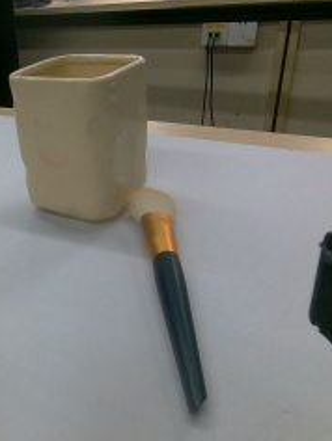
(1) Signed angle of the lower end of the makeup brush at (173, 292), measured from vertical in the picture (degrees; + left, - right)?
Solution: -13
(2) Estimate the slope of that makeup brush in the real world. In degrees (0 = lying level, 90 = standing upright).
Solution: 4 degrees
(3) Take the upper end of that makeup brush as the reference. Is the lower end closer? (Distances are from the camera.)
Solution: Yes
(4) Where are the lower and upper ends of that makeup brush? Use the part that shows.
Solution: (199, 411) and (149, 186)
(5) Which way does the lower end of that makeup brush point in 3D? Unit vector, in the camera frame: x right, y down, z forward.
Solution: (0.14, 0.57, -0.81)
